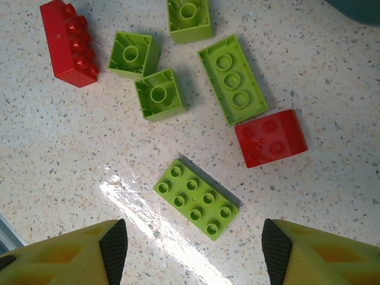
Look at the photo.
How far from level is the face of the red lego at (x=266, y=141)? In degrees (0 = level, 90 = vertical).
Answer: 2°
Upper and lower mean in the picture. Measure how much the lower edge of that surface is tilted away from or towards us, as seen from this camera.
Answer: 6° towards
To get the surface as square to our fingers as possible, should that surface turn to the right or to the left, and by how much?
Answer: turn it 12° right
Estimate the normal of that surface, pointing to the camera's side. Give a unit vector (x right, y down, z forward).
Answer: [-0.20, -0.10, -0.98]
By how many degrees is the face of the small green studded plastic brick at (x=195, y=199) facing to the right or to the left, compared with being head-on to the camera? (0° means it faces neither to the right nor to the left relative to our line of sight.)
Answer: 8° left
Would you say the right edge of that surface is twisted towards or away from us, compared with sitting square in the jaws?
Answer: towards
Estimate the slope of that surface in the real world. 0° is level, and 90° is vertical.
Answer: 3°
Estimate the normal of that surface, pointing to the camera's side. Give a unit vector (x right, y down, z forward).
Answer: [-0.16, -0.10, -0.98]
